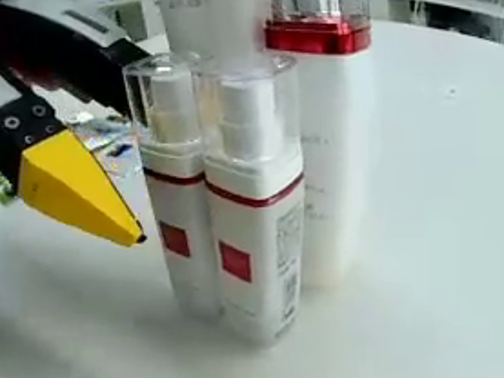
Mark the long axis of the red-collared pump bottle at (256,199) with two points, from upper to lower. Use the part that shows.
(242,54) and (261,344)
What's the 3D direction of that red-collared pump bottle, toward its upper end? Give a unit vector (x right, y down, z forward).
x=-0.06, y=-0.89, z=-0.46
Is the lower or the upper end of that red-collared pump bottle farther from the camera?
the lower end
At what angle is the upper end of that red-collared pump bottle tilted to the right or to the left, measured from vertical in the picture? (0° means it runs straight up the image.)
4 degrees to the left
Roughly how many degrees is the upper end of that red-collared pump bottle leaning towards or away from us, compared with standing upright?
6 degrees away from us
